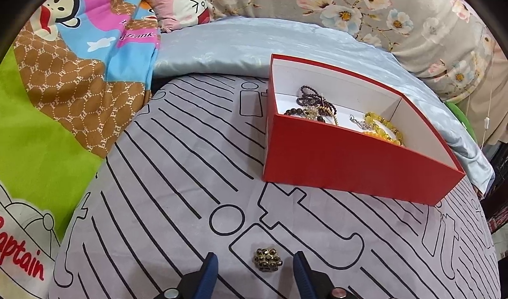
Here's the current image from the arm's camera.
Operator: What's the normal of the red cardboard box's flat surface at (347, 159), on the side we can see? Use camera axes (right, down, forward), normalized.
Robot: x=-0.08, y=0.68, z=-0.73
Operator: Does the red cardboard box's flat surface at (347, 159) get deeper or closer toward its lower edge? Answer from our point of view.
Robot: Deeper
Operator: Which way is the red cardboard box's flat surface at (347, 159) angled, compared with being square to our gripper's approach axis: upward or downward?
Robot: Downward
